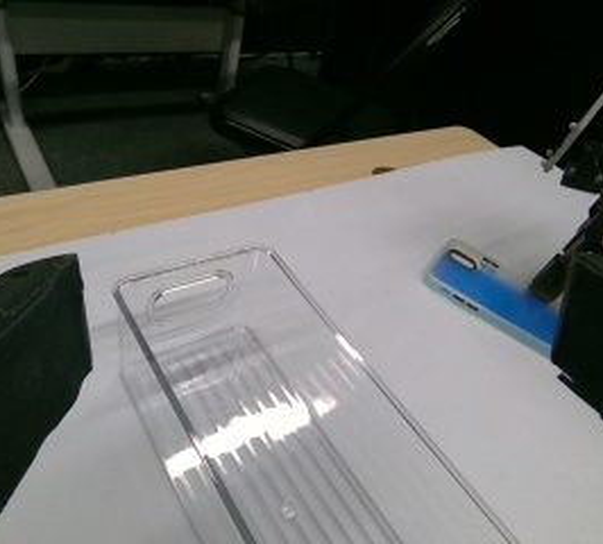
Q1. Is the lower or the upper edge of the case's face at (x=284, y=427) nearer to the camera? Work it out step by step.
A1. Normal (right, down, forward): [0.25, -0.72, -0.65]
Result: Lower

